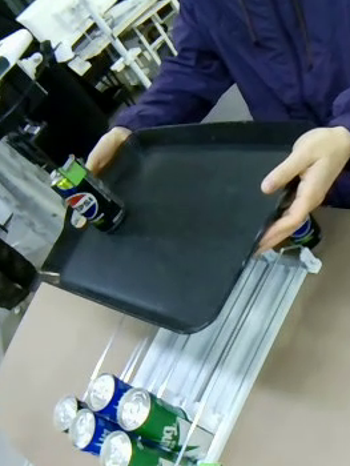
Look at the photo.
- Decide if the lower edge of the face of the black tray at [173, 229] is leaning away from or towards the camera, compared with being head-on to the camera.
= towards
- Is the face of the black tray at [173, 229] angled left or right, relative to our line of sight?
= left
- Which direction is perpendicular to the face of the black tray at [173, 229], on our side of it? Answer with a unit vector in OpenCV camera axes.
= (-0.60, -0.57, -0.56)
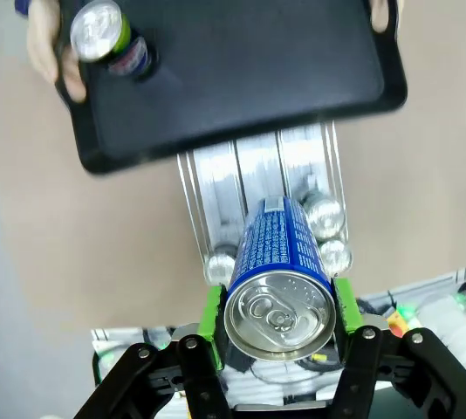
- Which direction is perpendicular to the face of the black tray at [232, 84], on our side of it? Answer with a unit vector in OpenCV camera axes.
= (-0.09, 0.25, -0.96)
